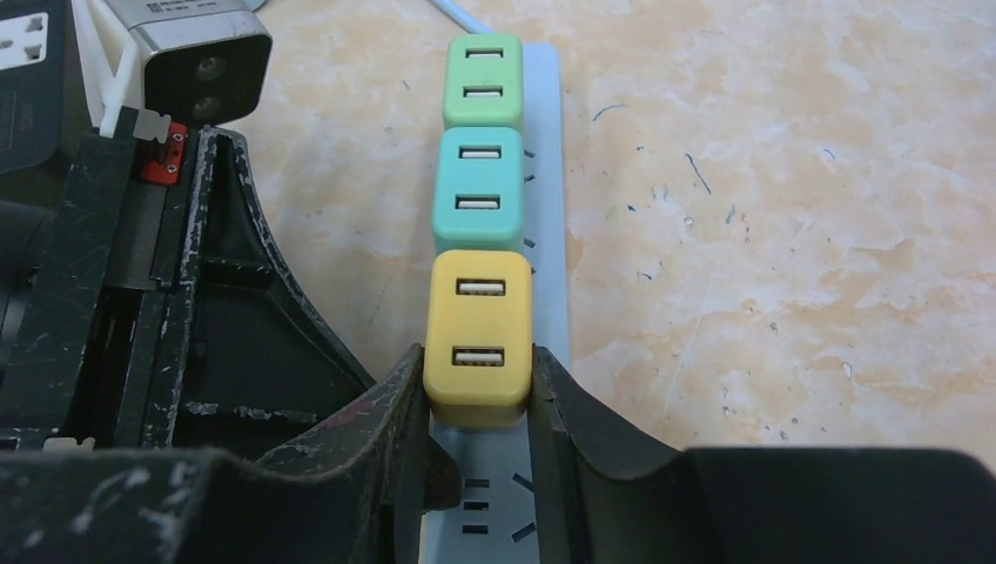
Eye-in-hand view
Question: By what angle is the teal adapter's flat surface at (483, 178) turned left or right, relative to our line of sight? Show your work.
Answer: Normal (right, down, forward): x=-0.01, y=-0.46, z=-0.89
Result: left by 3 degrees

